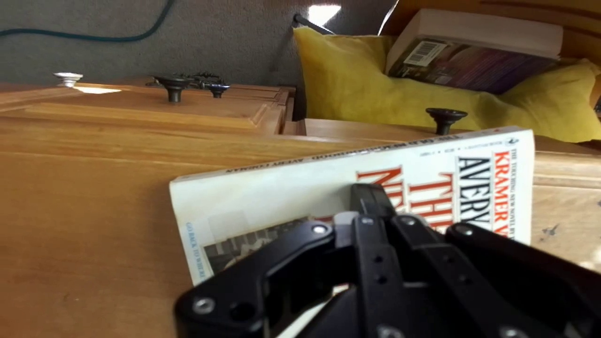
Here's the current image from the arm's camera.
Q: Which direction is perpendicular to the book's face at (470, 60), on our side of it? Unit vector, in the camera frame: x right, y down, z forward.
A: x=-0.10, y=0.97, z=-0.21
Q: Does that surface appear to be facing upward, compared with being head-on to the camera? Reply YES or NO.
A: NO
